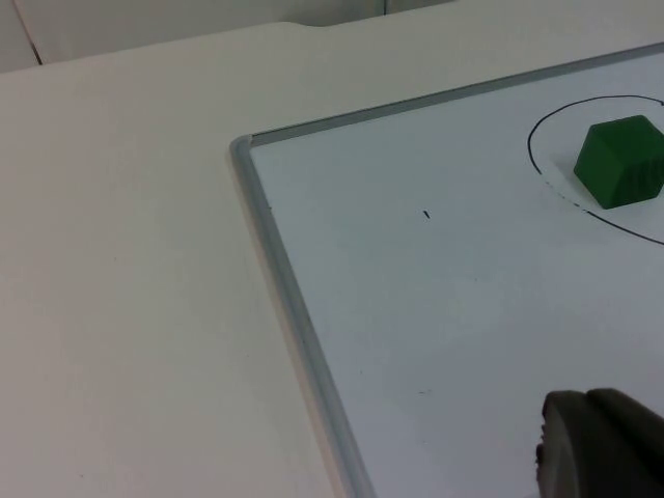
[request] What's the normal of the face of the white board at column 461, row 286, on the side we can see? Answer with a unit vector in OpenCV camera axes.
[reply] x=-0.03, y=-0.67, z=-0.74
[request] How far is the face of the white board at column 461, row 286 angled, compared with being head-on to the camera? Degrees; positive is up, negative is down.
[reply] 39
